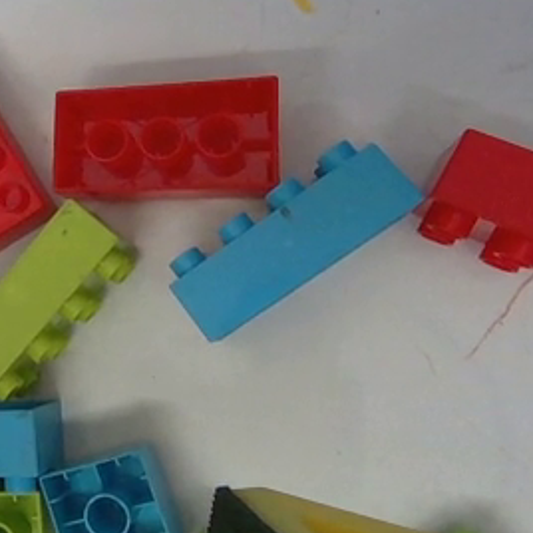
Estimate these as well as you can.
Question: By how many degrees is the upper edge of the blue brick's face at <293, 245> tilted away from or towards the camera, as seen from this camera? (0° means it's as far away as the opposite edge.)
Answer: 6 degrees away

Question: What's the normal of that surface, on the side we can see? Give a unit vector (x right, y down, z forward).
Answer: (-0.01, -0.07, -1.00)

